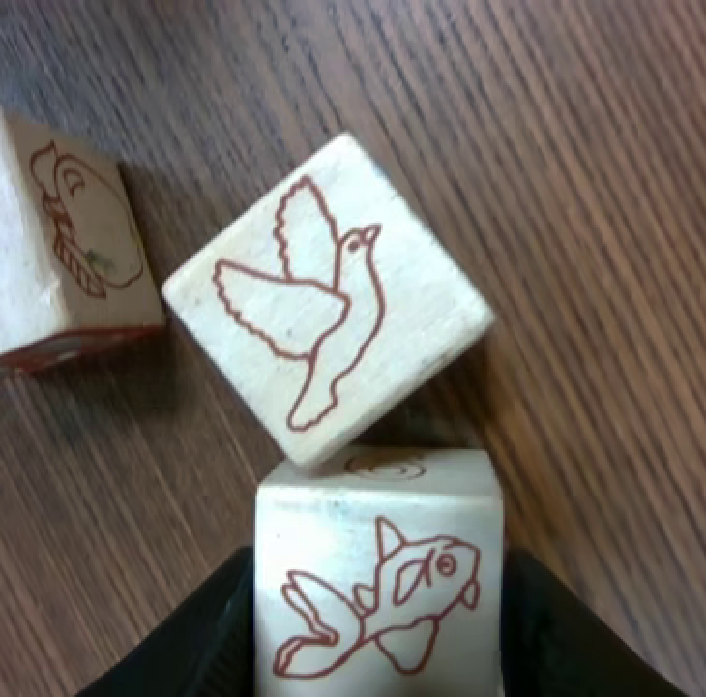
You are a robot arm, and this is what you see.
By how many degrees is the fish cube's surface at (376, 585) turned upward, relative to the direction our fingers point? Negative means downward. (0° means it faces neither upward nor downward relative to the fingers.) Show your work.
Normal (right, down, forward): (-0.08, 0.02, -1.00)
Fingers: (0.05, -0.42, 0.91)
Result: 23
